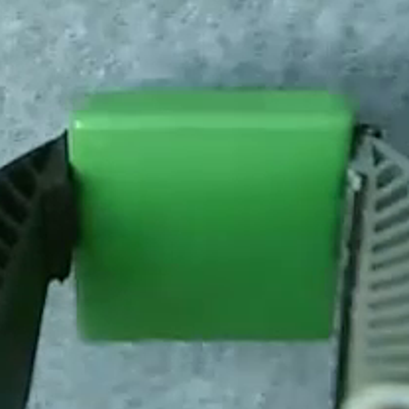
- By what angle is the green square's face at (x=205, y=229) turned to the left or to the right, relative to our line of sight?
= 3° to the right
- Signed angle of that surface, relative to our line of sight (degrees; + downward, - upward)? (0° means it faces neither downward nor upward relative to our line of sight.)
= 35
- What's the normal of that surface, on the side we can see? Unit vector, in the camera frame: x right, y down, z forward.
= x=0.05, y=0.55, z=-0.83
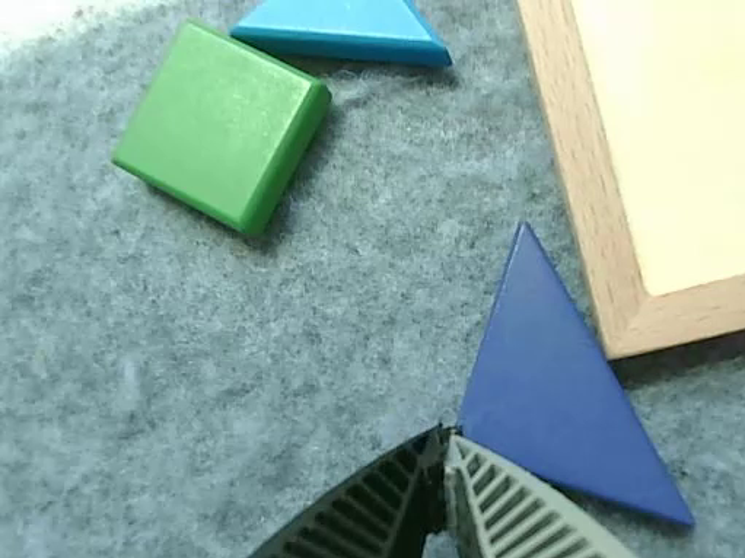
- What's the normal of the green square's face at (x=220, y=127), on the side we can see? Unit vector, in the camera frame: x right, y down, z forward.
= x=-0.27, y=-0.15, z=-0.95
